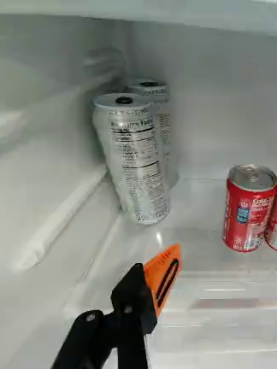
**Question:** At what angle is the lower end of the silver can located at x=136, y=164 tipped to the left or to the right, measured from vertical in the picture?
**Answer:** To the right by 14 deg

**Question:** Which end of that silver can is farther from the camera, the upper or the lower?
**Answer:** The lower end

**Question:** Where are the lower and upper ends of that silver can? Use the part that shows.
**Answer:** x=151, y=223 and x=118, y=93

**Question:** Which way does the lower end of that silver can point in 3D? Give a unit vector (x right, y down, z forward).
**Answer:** [0.18, 0.83, 0.53]

